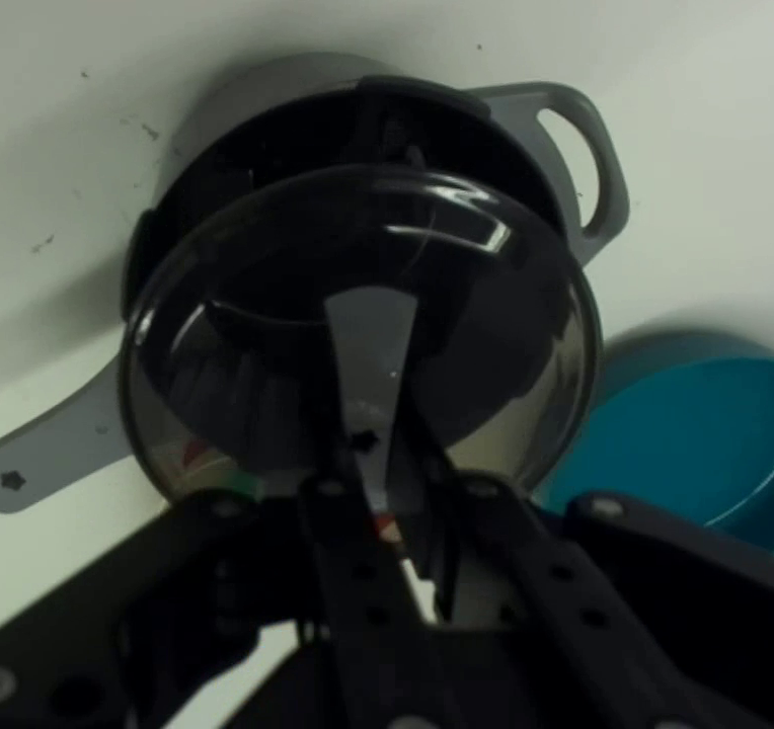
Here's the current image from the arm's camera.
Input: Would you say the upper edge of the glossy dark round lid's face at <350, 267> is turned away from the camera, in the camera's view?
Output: no
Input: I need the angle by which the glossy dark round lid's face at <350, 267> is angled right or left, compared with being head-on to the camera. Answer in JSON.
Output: {"direction": "right", "degrees": 7}
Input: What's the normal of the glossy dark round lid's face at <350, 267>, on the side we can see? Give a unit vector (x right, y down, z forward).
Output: [0.15, 0.44, -0.89]
